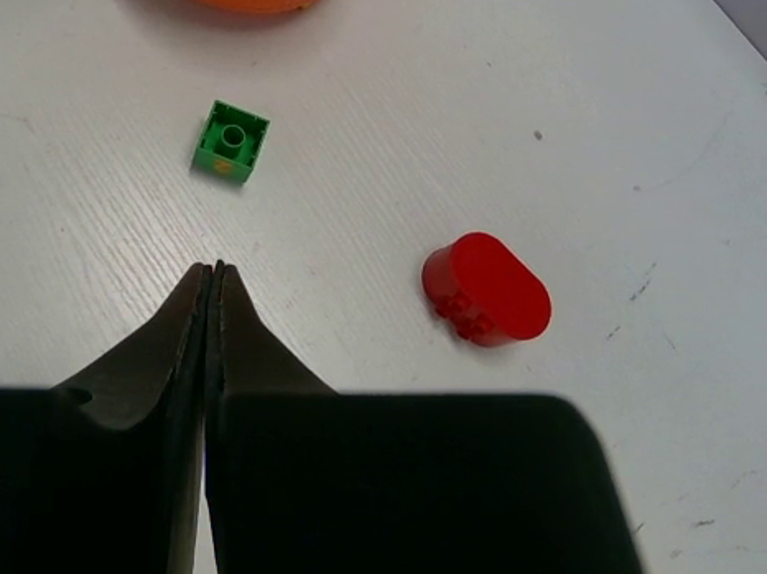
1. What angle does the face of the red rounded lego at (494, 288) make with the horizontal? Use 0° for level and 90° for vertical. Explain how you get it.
Normal (right, down, forward): [0.38, -0.21, -0.90]
Up: [0.40, -0.22, -0.89]
Result: 1 degree
